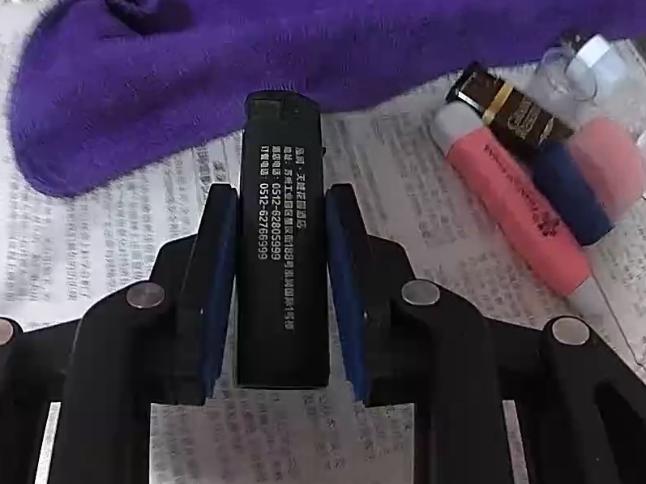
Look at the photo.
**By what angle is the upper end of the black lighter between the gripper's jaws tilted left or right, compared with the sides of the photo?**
0 degrees

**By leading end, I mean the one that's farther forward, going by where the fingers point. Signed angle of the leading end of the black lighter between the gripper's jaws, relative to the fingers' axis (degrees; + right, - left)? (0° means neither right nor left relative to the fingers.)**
0

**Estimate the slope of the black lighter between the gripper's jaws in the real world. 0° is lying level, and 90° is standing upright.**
1 degree

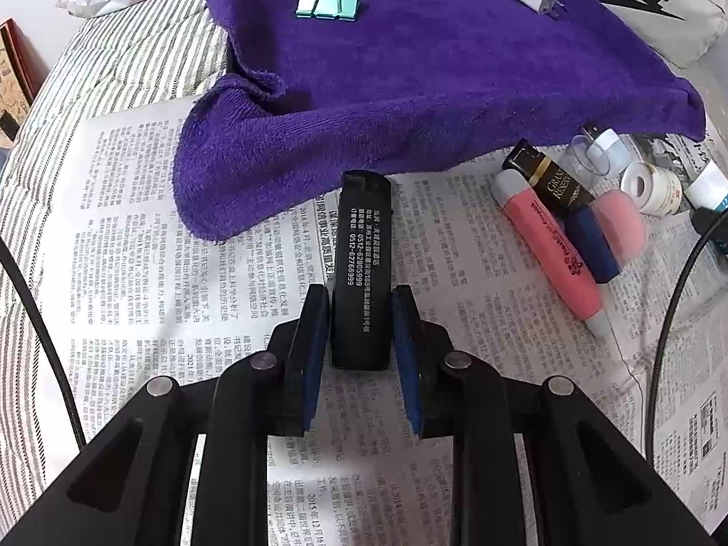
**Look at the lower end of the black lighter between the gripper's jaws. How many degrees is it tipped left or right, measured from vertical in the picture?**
left by 1 degree

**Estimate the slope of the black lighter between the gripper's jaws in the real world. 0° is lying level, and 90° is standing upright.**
0 degrees

